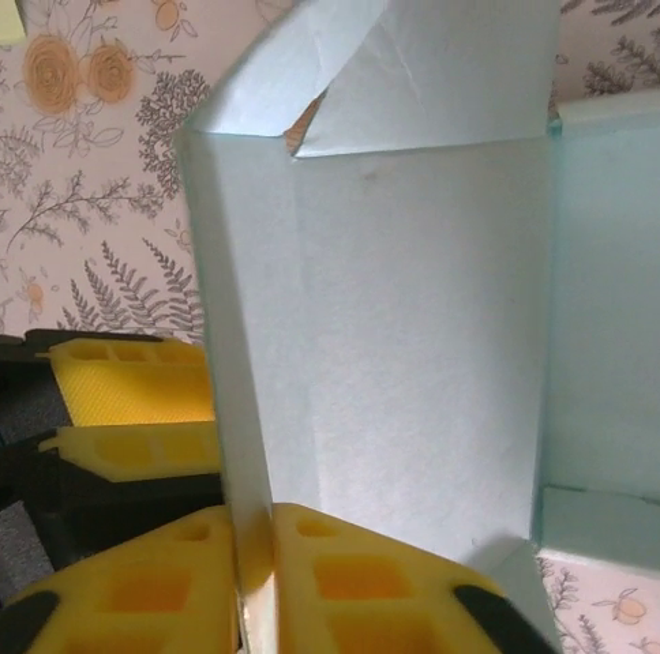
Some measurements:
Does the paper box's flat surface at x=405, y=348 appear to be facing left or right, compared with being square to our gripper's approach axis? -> right
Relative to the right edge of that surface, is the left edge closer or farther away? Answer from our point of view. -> closer
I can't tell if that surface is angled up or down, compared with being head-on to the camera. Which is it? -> down
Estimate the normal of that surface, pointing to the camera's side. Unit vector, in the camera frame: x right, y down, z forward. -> x=0.77, y=0.09, z=-0.64
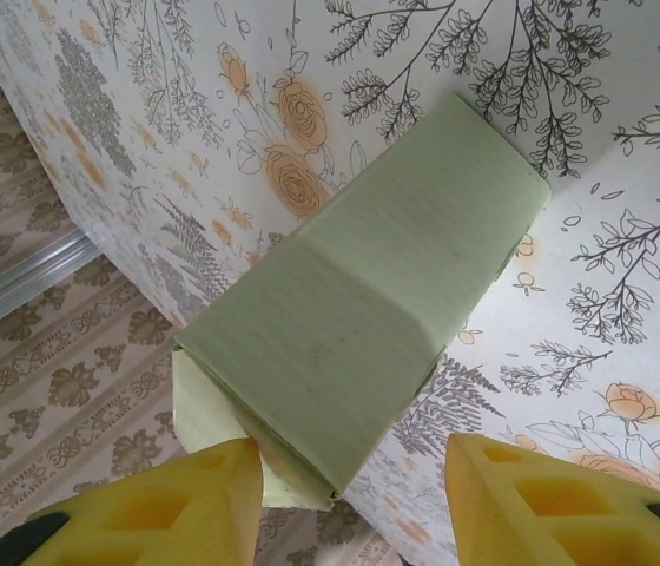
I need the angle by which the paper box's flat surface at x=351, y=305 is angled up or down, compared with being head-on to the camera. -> up by 19°
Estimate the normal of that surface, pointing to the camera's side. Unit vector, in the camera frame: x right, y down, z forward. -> x=0.27, y=-0.35, z=-0.90
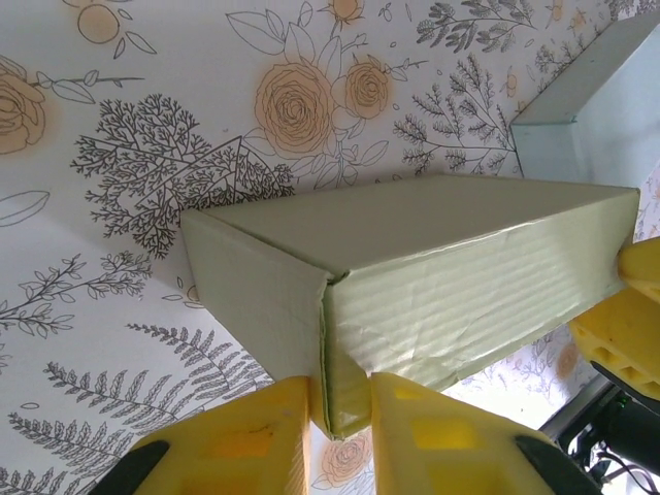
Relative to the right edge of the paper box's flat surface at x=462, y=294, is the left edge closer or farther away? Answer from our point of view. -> closer
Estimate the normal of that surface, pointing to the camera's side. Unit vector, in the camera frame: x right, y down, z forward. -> x=0.54, y=0.23, z=-0.81
